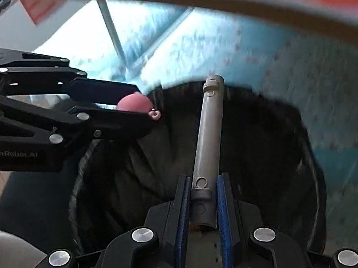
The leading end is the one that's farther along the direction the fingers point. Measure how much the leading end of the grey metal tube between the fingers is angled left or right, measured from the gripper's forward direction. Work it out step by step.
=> Ends: upper [216, 75]; lower [199, 226]
Axis, lower to upper (right, down, forward): x=0.16, y=-0.78, z=0.60
Fingers: x=0.10, y=-0.30, z=0.95
Result: 6 deg right
